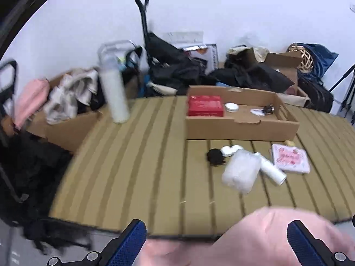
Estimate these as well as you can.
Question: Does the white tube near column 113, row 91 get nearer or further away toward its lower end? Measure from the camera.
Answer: further away

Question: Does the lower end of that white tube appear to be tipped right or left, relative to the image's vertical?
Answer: right

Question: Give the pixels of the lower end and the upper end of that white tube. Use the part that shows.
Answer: column 123, row 122 and column 106, row 59

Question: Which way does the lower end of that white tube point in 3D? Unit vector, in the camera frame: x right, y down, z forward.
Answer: (0.10, 0.77, 0.63)

